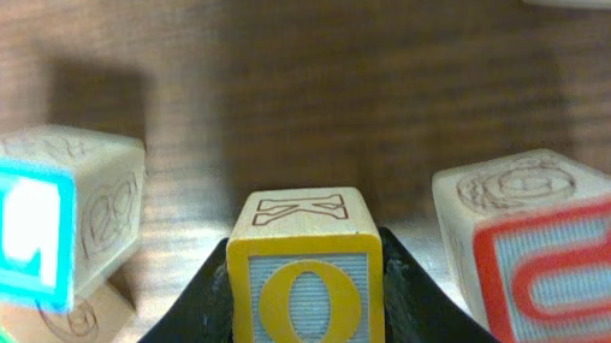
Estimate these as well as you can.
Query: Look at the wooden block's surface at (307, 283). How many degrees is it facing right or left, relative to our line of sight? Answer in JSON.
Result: {"direction": "left", "degrees": 1}
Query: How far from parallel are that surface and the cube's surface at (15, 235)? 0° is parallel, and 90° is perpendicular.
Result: 5 deg
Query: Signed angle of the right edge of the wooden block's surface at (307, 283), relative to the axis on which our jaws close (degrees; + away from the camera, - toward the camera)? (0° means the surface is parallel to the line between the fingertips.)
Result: -2
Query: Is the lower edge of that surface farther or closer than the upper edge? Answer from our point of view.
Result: farther
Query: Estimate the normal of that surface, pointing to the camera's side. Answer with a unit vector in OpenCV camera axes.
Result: (-0.01, 0.19, -0.98)
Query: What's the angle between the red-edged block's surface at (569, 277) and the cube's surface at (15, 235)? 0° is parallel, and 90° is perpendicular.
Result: 1 deg
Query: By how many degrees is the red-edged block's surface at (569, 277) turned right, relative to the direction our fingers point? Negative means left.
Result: -6
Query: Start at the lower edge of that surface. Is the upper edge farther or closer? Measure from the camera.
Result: closer
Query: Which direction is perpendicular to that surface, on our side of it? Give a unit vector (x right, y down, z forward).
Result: (-0.08, 0.27, -0.96)
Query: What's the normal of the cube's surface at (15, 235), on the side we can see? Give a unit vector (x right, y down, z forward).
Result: (-0.06, 0.26, -0.96)
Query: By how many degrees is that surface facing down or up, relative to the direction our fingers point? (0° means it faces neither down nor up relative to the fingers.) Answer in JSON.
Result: {"direction": "up", "degrees": 16}
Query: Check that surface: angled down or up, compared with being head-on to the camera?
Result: down
